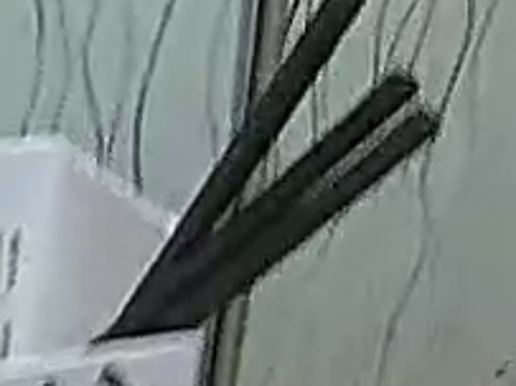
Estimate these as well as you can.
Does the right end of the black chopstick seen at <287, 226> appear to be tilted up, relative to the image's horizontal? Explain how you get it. Ends: right <435, 109>; left <137, 342>
Result: yes
